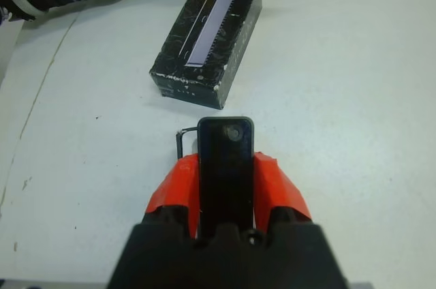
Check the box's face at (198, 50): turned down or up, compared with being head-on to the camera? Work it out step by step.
Normal (right, down, forward): [-0.14, -0.41, -0.90]
Result: Up.
